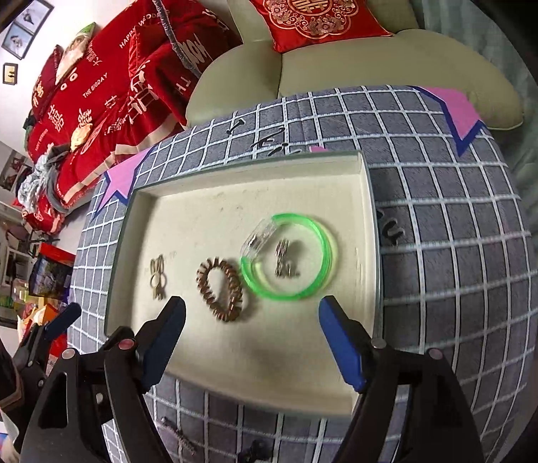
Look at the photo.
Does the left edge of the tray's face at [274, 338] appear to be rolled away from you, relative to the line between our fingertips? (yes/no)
yes

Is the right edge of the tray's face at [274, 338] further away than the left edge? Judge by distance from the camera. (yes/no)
no

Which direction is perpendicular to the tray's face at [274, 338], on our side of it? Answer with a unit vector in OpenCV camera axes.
[-0.31, -0.34, -0.89]

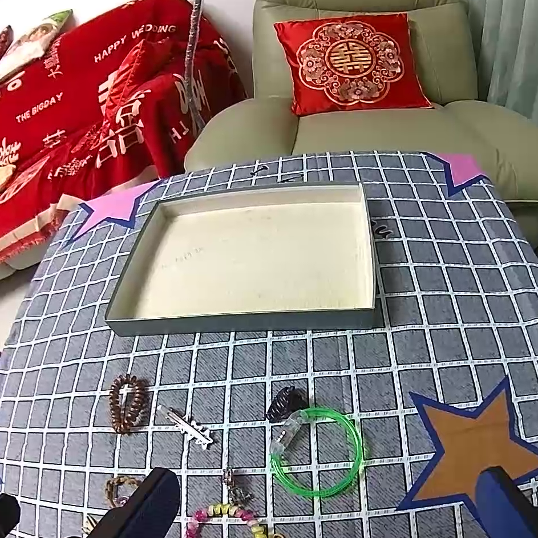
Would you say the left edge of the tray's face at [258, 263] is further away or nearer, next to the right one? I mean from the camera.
further away

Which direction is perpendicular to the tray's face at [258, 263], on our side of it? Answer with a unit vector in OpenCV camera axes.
[-0.16, -0.67, -0.72]

